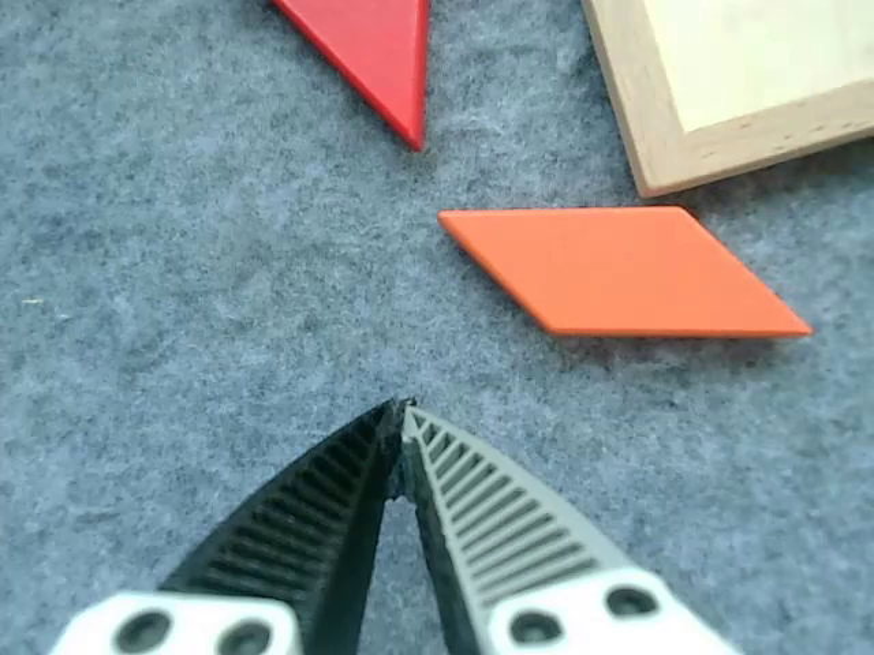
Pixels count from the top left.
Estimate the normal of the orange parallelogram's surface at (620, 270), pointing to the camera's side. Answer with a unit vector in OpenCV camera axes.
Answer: (-0.15, -0.06, -0.99)
